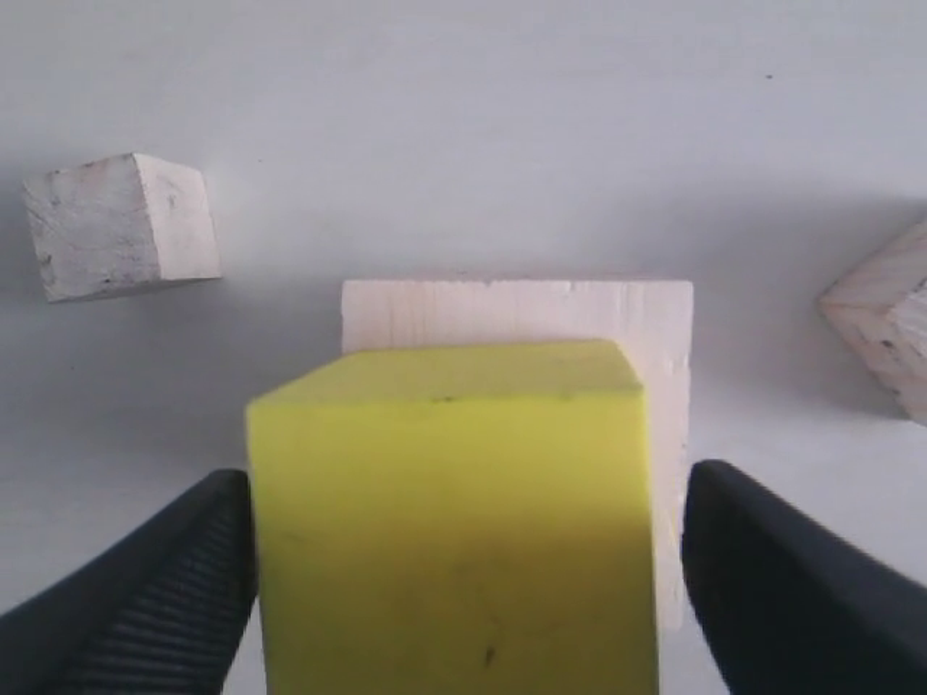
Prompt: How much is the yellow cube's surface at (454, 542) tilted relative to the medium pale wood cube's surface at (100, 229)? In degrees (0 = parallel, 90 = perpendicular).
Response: 6°.

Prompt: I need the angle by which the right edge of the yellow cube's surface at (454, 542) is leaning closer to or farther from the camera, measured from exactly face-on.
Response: Closer by 4°.

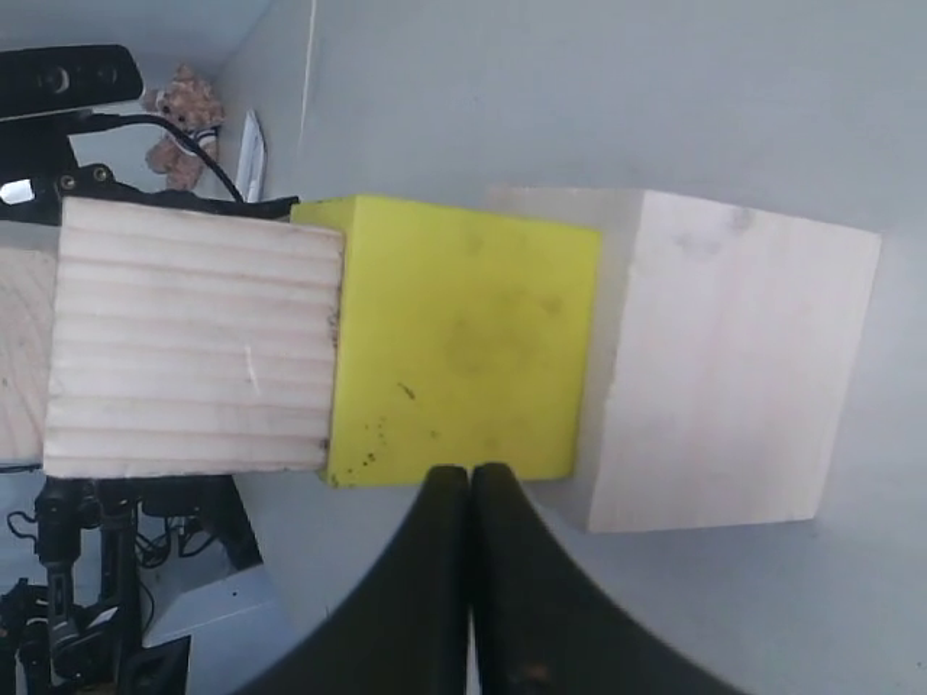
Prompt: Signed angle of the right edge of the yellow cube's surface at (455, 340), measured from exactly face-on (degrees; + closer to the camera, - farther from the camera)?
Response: -24

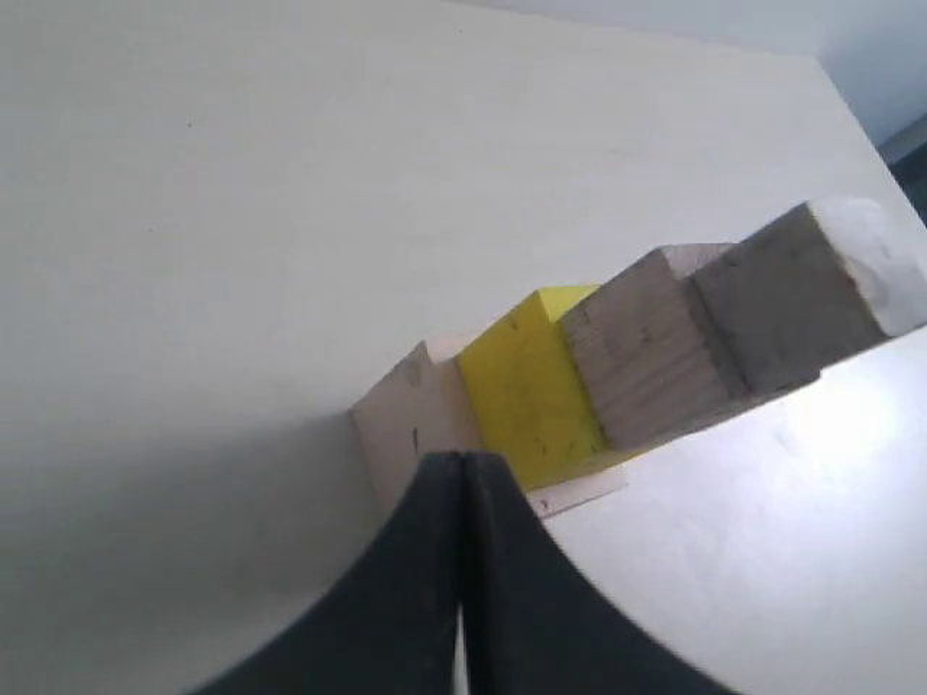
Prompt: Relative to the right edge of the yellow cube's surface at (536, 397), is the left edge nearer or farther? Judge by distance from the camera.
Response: Farther.

